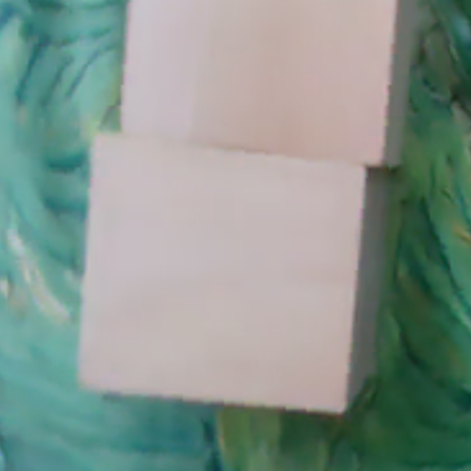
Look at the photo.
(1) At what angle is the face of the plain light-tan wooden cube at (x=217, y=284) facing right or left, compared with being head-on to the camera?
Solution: 15 degrees left.
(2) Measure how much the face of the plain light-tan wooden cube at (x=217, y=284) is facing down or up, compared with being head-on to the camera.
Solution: 2 degrees down.
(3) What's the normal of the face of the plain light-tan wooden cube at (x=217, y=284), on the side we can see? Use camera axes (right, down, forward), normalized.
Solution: [-0.24, -0.01, -0.97]
